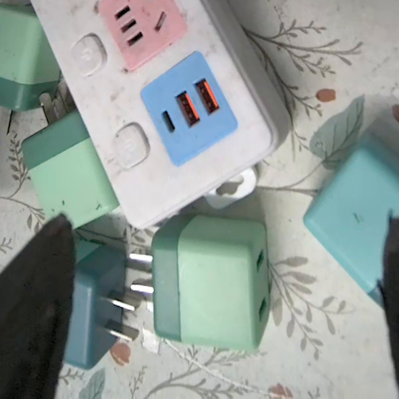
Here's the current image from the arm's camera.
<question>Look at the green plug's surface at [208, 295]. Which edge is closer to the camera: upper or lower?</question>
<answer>upper</answer>
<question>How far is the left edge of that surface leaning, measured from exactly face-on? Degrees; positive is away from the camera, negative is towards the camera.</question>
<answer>22</answer>
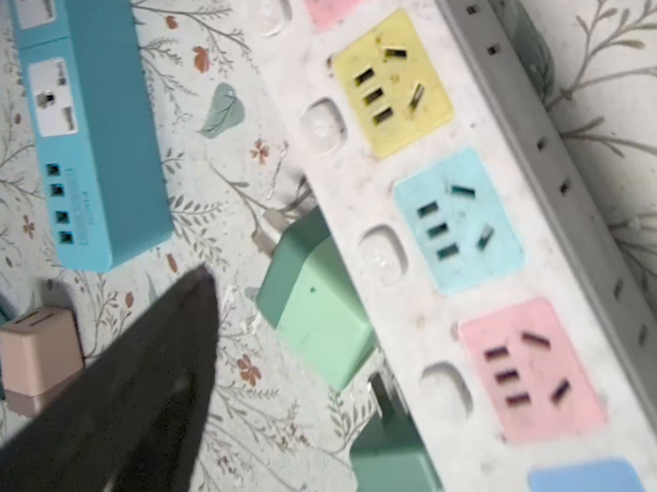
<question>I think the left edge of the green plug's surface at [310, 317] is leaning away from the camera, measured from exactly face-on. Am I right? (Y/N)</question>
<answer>Y</answer>
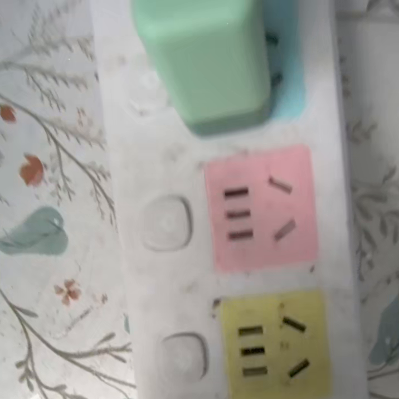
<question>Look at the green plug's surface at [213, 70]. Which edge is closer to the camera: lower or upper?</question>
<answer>upper</answer>
